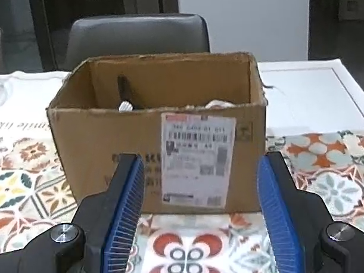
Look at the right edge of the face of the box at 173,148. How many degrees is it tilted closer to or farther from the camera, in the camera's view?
8° closer
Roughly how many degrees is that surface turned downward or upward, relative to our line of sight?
37° down
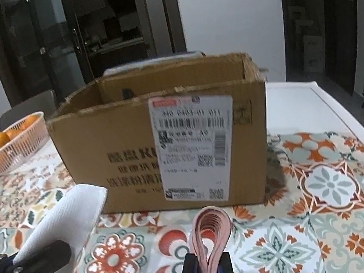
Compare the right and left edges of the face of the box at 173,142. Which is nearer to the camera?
right
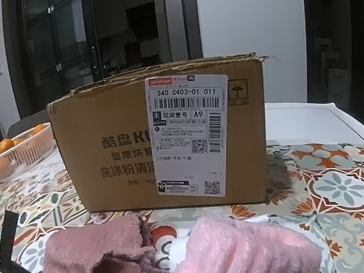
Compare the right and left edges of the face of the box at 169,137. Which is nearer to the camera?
right
